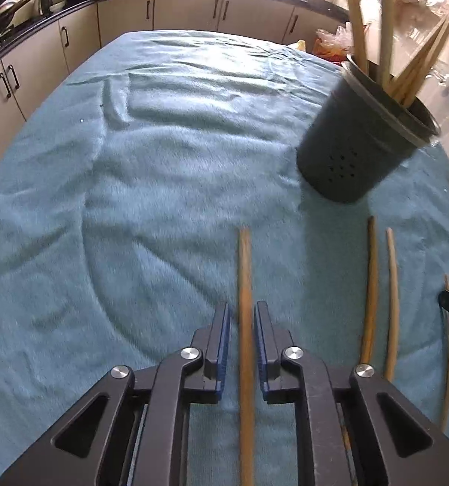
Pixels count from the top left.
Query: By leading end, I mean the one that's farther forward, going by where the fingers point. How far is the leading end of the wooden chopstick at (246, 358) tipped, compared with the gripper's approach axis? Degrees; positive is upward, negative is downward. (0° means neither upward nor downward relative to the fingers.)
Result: 54
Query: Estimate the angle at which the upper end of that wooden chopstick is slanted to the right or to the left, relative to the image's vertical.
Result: Left by 1 degree.
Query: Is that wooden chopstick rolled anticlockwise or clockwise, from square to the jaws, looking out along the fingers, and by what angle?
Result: Anticlockwise by 1 degree.
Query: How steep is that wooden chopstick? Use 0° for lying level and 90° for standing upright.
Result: 1 degree.
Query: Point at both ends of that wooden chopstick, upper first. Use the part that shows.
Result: (244, 227) and (247, 485)
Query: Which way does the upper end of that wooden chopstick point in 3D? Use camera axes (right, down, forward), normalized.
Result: (0.02, -0.92, 0.38)
